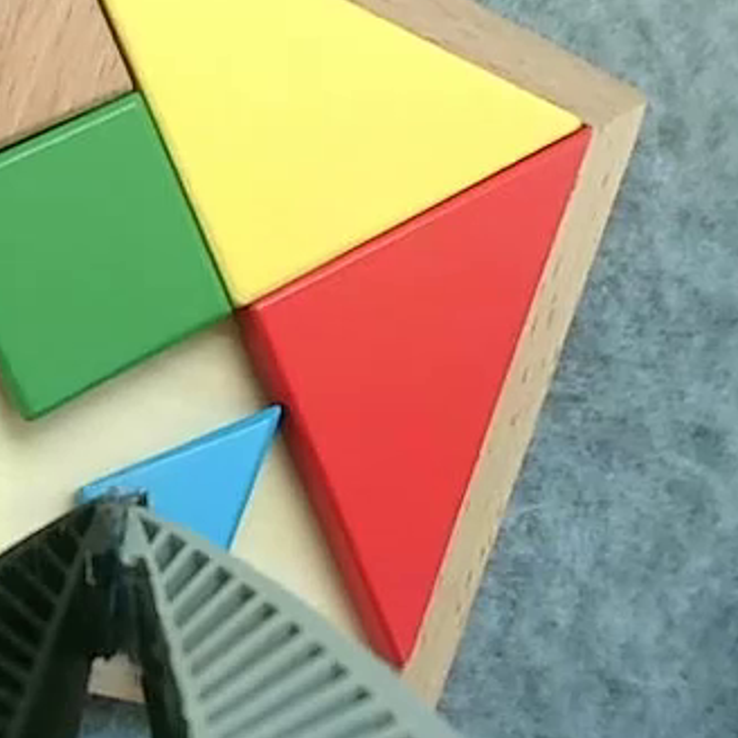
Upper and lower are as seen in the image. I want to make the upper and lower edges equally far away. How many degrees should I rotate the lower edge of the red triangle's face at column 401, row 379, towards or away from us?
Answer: turn it towards us by 9°
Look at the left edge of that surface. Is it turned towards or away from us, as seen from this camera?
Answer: towards us
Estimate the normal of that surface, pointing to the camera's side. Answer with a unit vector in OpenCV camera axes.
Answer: [0.53, 0.12, -0.84]
